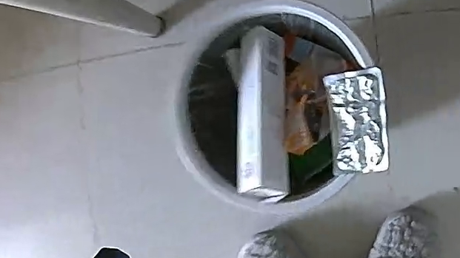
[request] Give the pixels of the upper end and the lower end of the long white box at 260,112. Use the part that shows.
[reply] 262,25 and 260,200
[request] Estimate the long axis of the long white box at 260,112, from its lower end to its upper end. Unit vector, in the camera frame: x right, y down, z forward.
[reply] [0.03, -0.93, 0.36]
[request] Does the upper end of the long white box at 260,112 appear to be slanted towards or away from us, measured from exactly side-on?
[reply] Away.
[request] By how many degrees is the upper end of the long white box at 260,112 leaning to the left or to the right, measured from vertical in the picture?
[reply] 1° right.
